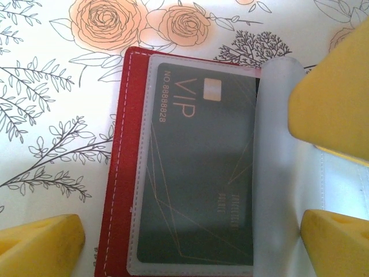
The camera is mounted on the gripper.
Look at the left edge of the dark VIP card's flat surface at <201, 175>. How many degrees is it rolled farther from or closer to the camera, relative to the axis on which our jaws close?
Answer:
Closer to the camera by 8°.
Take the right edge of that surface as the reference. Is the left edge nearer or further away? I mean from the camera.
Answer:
Nearer.
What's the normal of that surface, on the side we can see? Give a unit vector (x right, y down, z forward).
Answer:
x=0.12, y=-0.19, z=-0.97
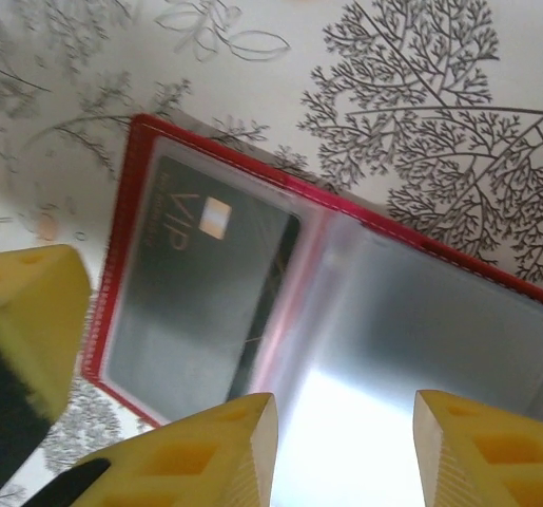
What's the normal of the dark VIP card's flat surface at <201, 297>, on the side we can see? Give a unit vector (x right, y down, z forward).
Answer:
x=-0.50, y=0.17, z=-0.85
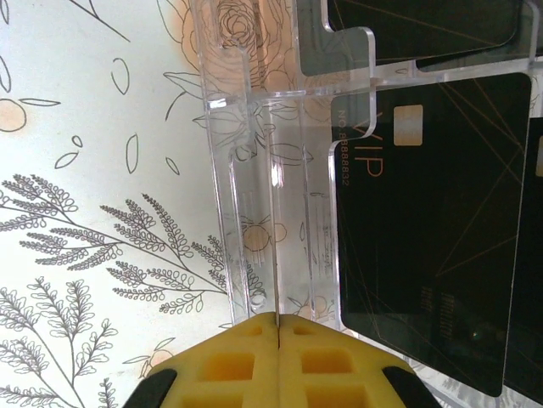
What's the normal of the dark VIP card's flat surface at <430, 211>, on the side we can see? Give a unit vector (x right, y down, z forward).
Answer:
x=-0.70, y=0.27, z=-0.66
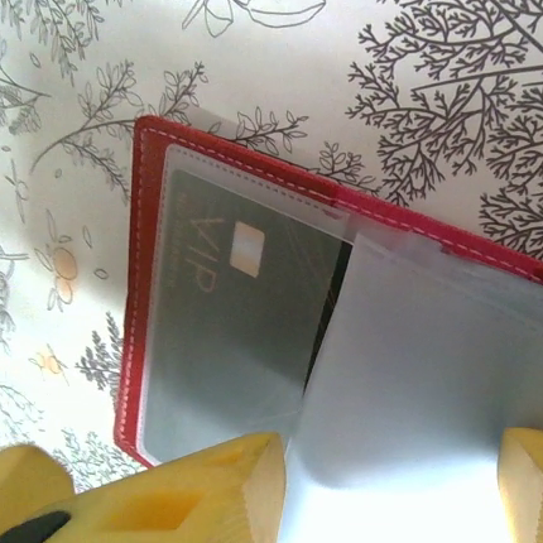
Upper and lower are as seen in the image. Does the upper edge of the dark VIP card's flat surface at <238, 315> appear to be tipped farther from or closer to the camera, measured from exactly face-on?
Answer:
Closer to the camera.
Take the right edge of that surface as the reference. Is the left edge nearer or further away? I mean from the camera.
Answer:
Further away.
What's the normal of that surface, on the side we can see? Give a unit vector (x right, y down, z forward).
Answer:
x=-0.66, y=0.23, z=-0.72
